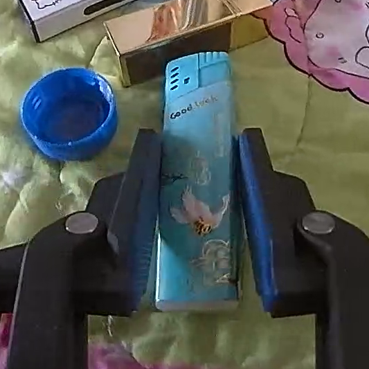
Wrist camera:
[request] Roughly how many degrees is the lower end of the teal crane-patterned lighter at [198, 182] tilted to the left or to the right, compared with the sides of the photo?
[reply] Right by 1 degree
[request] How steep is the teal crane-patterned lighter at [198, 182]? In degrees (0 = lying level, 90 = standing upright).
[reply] 2 degrees
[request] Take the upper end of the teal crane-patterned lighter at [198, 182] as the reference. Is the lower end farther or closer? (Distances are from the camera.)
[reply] Closer
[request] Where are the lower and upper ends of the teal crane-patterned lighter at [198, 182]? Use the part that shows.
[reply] [201, 310] and [195, 52]
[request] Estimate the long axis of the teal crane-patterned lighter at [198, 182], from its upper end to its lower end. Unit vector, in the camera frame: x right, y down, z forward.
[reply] x=0.00, y=0.93, z=-0.36
